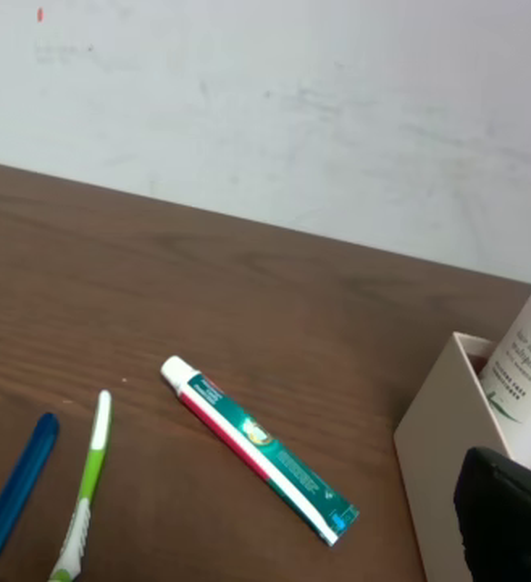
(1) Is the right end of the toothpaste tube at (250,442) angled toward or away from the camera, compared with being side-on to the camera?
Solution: Toward.
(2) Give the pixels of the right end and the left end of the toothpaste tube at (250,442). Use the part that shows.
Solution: (346,529) and (165,363)
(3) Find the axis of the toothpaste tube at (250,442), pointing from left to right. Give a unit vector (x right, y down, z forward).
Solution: x=0.75, y=0.56, z=-0.36
